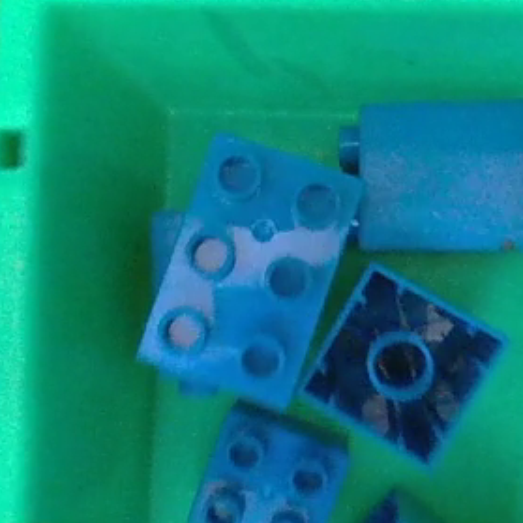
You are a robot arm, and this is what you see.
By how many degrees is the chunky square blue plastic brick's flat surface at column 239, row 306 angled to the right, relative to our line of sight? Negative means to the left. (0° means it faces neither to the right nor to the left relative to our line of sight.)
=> -7
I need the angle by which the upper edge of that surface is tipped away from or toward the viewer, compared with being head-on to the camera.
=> 1 degree away
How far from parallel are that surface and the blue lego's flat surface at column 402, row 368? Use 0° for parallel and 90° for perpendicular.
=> 6 degrees
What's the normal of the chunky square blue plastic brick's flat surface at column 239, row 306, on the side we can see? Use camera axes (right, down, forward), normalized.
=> [-0.10, -0.08, -0.99]
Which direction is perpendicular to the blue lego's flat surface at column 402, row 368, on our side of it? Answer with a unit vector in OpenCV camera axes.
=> [-0.21, -0.05, -0.98]
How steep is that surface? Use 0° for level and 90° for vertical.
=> 5 degrees
